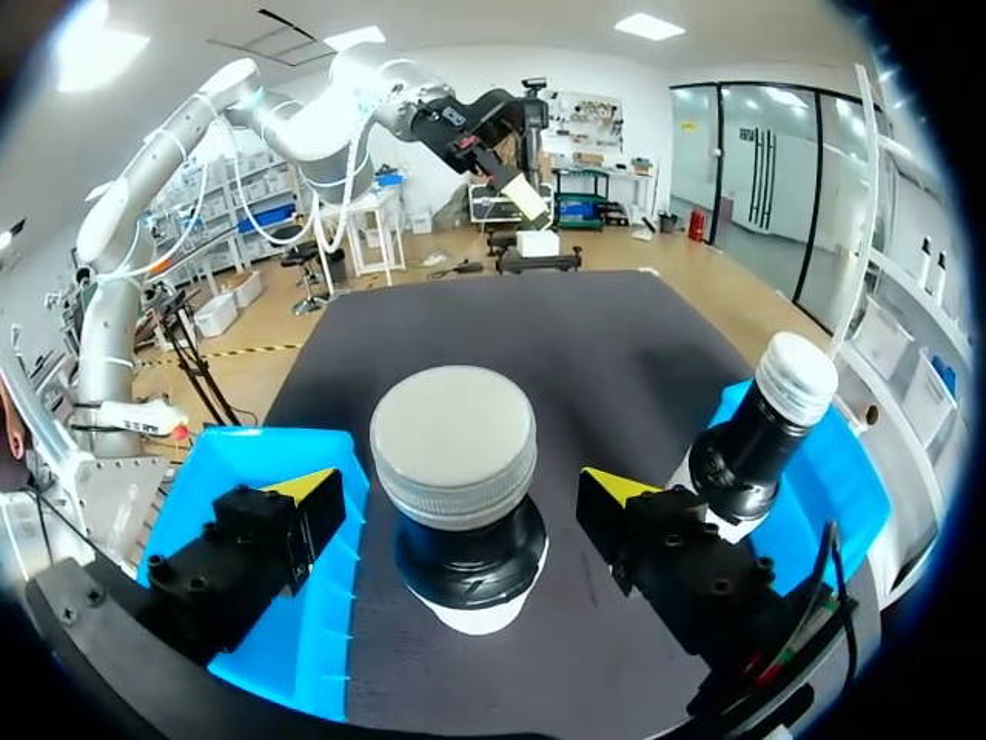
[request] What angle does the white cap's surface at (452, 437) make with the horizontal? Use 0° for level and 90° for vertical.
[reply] 6 degrees
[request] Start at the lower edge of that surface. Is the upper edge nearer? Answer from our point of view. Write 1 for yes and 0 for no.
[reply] 0
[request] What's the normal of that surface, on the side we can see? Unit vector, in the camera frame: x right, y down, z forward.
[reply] x=-0.03, y=-0.70, z=-0.71
